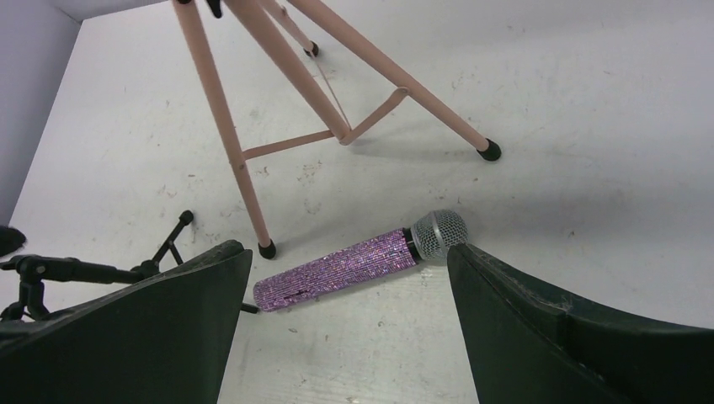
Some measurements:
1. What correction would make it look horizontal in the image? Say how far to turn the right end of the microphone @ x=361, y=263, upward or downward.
Turn it 20° downward
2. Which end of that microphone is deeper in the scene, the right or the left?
The left end
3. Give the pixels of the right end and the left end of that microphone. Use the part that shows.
x=465, y=224 and x=255, y=301
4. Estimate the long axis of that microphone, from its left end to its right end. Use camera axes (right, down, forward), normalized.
[0.89, -0.37, -0.27]
